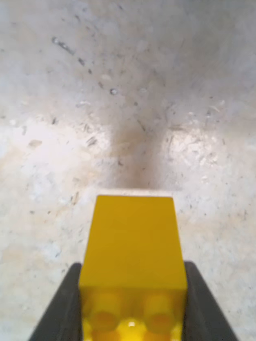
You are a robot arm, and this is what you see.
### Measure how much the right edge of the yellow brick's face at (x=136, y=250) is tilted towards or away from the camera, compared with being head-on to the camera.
2 deg away from the camera

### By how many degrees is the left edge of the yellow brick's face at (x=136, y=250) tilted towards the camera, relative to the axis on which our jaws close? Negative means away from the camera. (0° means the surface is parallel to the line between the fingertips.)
1

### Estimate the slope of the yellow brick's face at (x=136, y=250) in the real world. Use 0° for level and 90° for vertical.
89 deg

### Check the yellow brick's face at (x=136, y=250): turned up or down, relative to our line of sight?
up

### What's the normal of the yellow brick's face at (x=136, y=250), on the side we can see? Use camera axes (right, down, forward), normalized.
(0.01, -0.81, -0.59)

